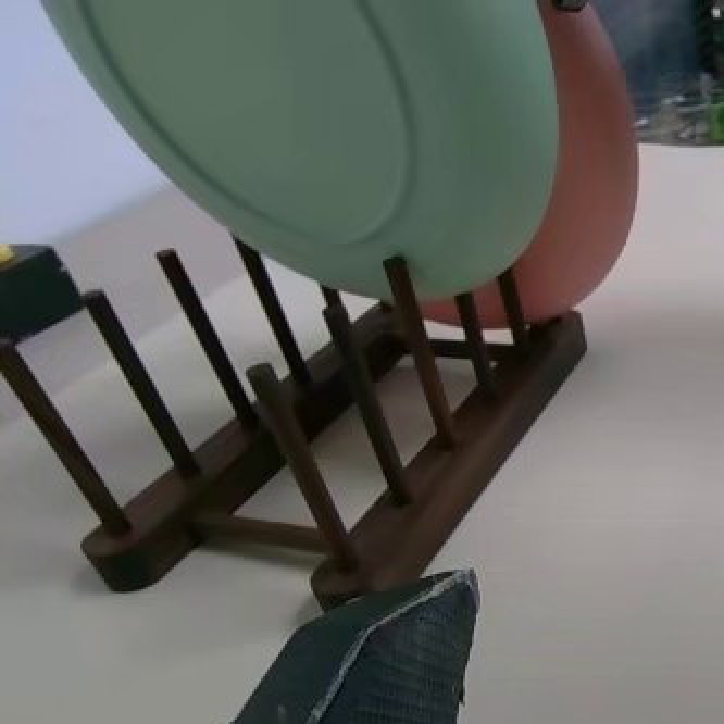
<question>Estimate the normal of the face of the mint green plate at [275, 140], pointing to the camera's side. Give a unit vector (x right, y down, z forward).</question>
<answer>[-0.54, 0.54, -0.64]</answer>
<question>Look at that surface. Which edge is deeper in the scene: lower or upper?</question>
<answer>Lower.</answer>
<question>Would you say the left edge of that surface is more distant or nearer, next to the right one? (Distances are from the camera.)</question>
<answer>More distant.</answer>
